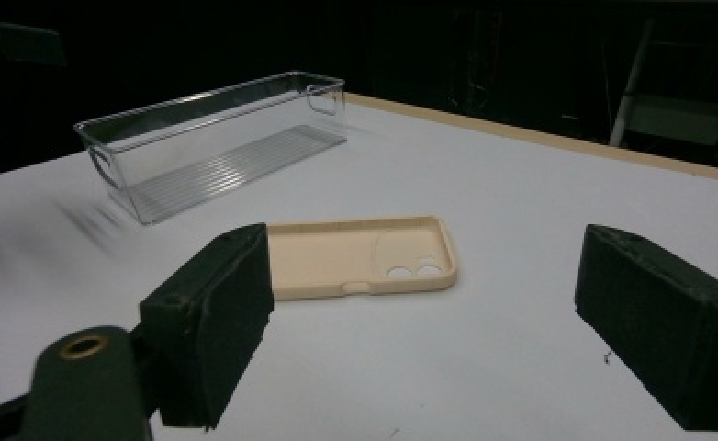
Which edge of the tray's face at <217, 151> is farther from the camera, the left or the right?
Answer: right
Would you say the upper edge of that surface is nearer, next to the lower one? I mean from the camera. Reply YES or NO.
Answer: YES
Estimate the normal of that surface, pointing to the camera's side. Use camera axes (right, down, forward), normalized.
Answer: (0.72, 0.34, -0.60)
